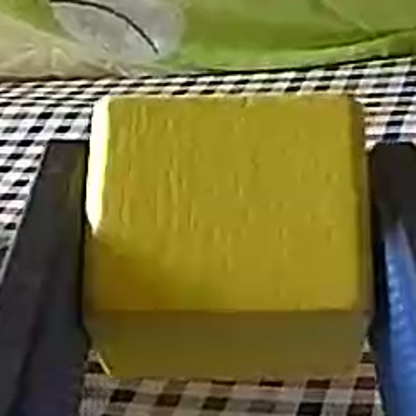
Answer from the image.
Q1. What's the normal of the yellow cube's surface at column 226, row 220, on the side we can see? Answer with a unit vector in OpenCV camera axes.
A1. x=-0.05, y=-0.36, z=-0.93

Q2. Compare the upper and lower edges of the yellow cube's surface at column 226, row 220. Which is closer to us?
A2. lower

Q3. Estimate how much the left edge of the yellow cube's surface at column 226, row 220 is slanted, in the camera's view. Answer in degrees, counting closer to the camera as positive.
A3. -2

